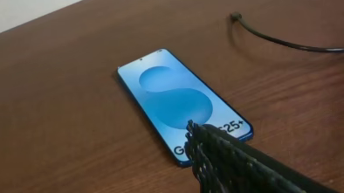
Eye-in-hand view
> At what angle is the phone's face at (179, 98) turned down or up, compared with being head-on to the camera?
43° up
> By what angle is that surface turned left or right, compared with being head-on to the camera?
9° left
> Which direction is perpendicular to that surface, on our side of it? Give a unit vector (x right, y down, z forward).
[-0.13, -0.69, -0.72]
